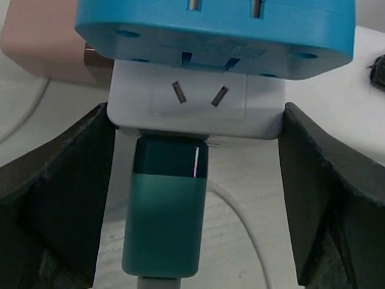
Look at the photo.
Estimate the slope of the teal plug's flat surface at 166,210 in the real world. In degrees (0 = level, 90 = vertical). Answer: 14 degrees
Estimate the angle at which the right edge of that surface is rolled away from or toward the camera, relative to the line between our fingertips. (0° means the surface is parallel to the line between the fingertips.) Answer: 13 degrees away
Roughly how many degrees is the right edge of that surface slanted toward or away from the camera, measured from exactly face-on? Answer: 7 degrees away
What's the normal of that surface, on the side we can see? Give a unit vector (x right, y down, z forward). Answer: [0.17, 0.03, -0.98]
